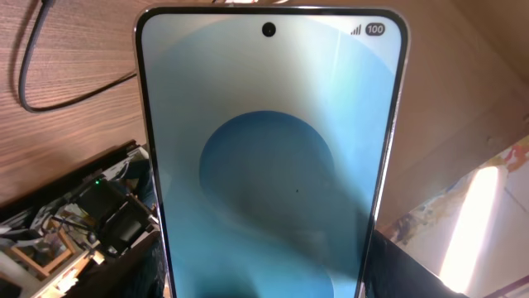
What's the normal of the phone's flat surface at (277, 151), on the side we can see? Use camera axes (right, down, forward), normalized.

[-0.03, 0.35, -0.93]

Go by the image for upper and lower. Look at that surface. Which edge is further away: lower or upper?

The lower edge

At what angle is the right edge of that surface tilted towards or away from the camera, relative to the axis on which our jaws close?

Towards the camera by 2 deg

